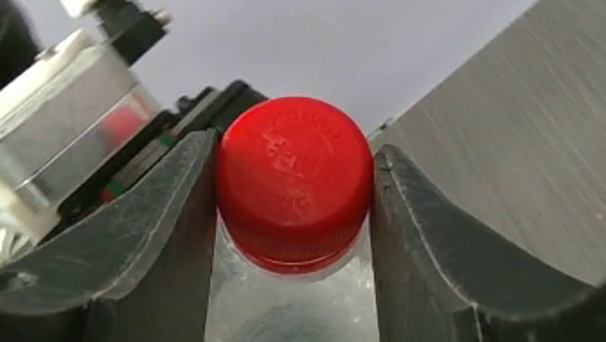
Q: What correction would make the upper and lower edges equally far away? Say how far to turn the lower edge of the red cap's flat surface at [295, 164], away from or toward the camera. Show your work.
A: Normal (right, down, forward): (0.00, -0.47, -0.88)
Result: turn it 28 degrees away from the camera
